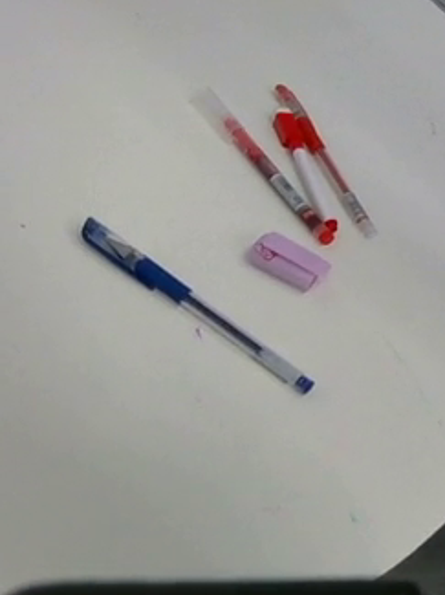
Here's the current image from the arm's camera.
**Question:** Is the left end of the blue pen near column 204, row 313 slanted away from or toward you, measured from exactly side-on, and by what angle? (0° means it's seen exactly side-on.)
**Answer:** 17° away

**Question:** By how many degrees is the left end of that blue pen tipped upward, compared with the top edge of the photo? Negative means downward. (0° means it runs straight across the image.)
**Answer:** 36

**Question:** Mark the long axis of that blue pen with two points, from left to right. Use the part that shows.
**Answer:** column 83, row 224 and column 309, row 390

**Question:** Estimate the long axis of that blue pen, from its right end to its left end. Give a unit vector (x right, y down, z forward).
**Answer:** x=-0.75, y=-0.60, z=0.28

